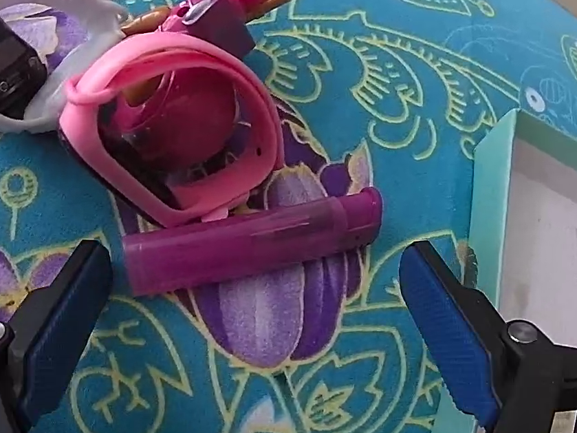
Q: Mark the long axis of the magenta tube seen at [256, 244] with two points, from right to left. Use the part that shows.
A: [384, 211] and [126, 270]
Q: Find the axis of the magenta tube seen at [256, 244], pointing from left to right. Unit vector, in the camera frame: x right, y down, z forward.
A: [0.91, -0.21, 0.37]
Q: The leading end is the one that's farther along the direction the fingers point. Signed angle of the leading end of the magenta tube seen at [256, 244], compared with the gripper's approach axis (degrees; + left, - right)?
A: -70
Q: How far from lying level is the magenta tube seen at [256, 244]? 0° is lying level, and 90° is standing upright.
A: 2 deg
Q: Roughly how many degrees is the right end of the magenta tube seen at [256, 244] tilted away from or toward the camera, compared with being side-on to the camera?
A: 18 deg away
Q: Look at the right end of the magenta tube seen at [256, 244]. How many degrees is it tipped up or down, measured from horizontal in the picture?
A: 13 deg up
